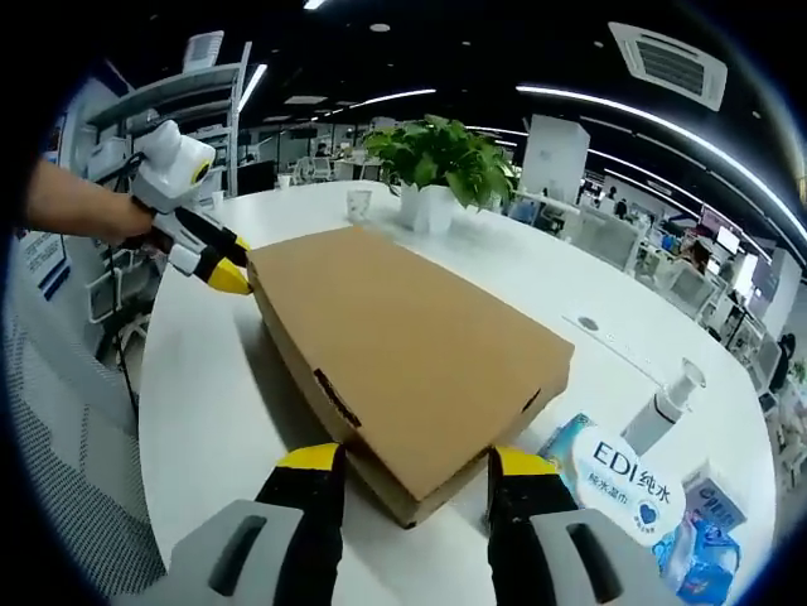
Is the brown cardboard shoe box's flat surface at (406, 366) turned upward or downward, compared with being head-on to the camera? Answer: Up
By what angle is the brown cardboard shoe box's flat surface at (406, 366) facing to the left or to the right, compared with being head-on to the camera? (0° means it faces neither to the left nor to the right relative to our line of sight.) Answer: Right by 4°
